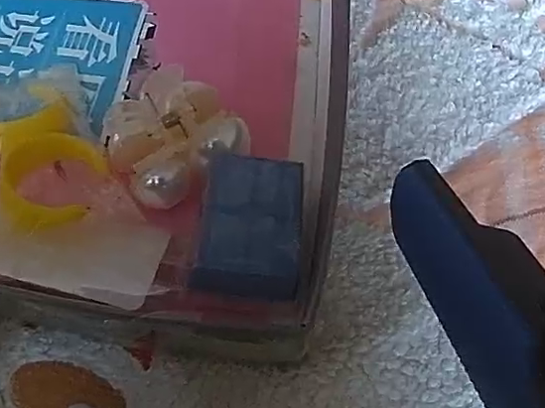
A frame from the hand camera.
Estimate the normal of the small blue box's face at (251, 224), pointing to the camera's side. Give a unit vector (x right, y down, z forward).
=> (0.06, -0.54, -0.84)
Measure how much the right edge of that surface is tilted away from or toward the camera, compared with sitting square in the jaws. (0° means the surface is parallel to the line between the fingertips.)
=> toward the camera by 5°
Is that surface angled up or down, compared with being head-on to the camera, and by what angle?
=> up by 31°
